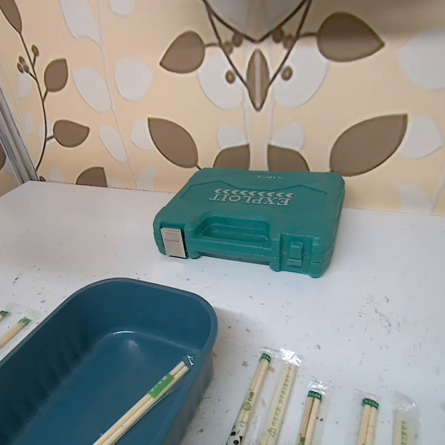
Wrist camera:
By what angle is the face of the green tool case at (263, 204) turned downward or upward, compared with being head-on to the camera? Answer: 63° up
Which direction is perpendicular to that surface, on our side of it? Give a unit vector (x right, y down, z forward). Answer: x=-0.09, y=-0.86, z=-0.49
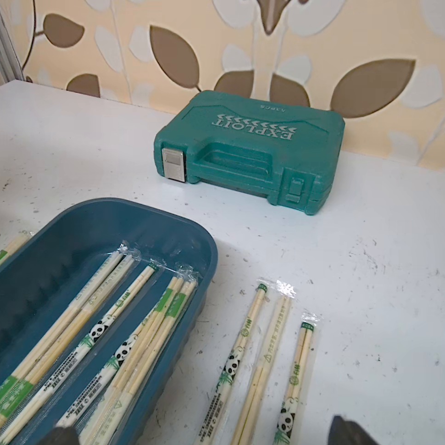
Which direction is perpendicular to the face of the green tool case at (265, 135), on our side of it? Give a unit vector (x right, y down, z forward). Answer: x=0.06, y=-0.76, z=-0.65
